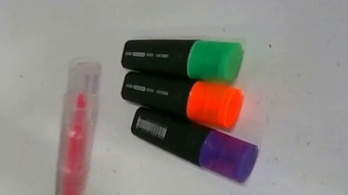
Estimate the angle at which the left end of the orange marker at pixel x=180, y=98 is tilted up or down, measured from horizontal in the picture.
up by 12°
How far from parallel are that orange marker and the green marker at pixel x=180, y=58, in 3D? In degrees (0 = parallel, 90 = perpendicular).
2°
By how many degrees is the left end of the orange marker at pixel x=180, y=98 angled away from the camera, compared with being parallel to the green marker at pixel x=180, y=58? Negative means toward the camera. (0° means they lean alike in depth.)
0
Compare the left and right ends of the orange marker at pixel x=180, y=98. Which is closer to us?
the right end
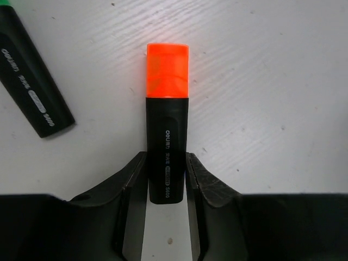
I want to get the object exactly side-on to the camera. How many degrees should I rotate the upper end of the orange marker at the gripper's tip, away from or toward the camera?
turn it away from the camera by 9°
